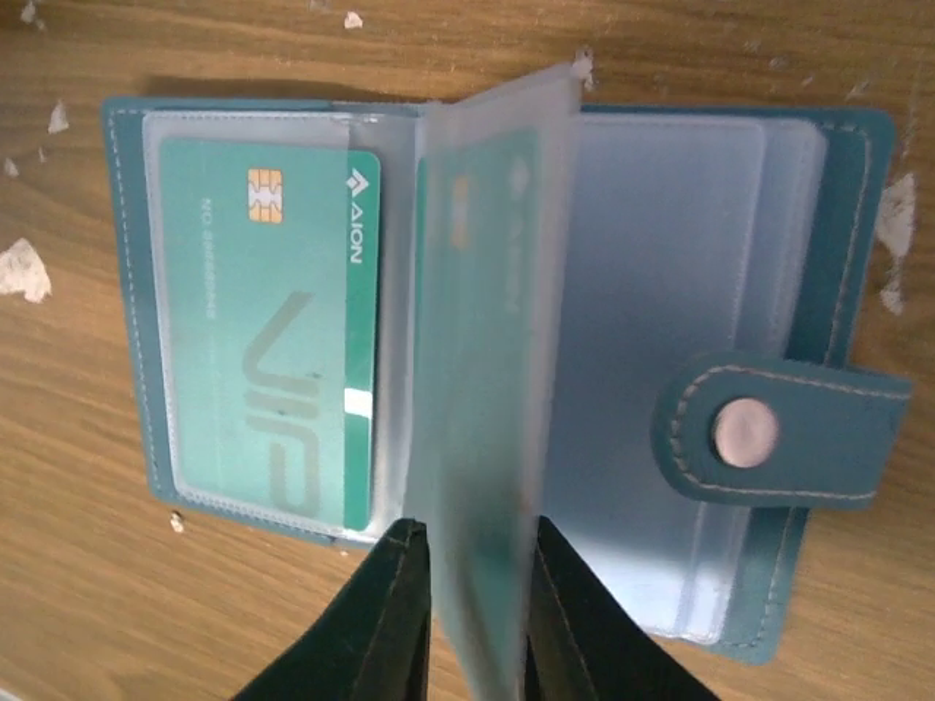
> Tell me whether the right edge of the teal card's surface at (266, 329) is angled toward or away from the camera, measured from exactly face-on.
toward
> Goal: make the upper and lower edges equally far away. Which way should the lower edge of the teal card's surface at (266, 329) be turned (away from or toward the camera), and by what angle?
turn it 14° toward the camera
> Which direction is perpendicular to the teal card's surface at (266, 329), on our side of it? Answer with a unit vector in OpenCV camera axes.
x=-0.32, y=0.22, z=-0.92
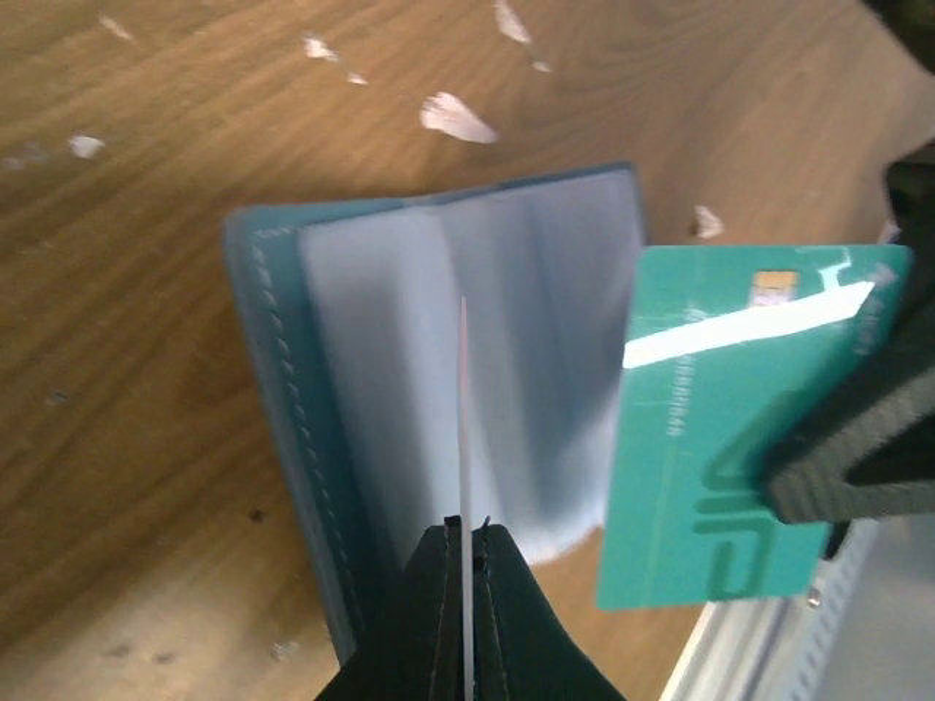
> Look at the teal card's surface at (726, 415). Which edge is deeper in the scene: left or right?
right
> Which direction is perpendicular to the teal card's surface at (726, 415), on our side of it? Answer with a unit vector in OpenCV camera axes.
x=0.10, y=0.36, z=-0.93
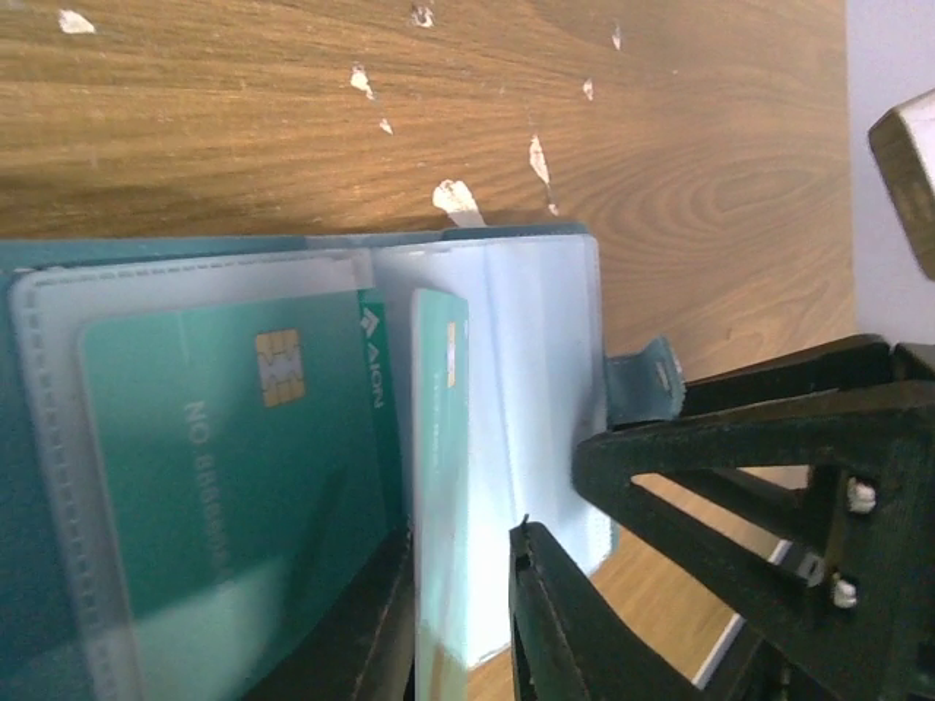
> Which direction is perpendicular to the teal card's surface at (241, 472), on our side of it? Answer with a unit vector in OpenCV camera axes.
x=0.71, y=0.00, z=-0.71
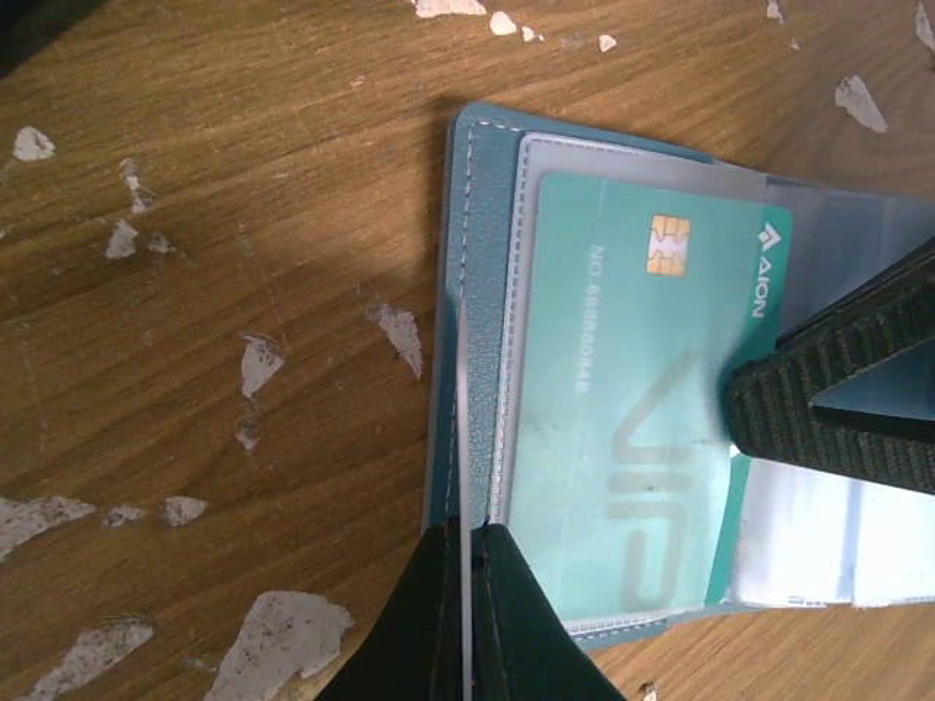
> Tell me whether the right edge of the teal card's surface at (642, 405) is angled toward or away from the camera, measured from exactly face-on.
away
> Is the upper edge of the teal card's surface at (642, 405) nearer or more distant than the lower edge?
nearer
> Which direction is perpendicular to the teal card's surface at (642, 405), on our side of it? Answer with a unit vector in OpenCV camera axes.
x=0.32, y=0.12, z=-0.94
